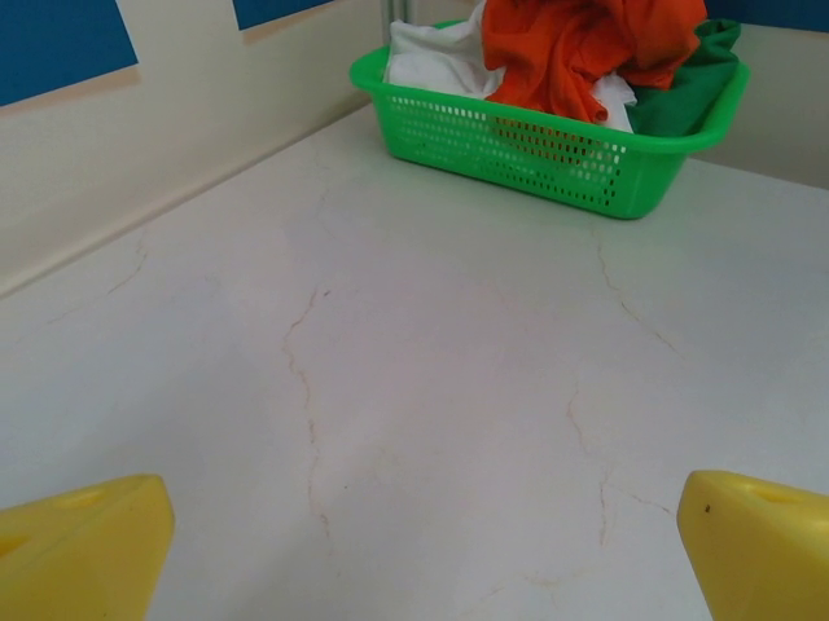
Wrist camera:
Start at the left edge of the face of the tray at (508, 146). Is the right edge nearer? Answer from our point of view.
yes

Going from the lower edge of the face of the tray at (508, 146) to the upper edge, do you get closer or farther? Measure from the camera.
closer

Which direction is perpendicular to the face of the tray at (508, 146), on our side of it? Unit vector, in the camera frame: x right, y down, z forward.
(-0.50, 0.74, -0.44)

